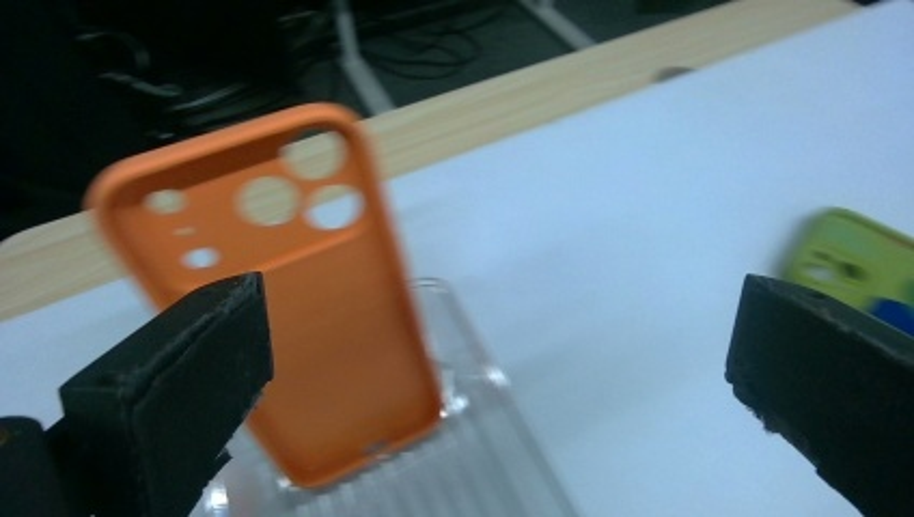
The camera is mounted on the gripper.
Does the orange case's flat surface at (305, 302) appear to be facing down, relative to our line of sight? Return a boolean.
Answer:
true
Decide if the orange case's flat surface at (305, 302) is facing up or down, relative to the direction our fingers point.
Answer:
down
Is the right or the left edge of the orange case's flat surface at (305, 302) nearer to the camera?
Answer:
left
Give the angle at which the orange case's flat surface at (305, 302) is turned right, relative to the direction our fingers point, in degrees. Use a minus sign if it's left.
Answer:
23
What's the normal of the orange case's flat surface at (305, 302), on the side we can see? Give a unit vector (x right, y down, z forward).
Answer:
(0.38, 0.49, -0.78)
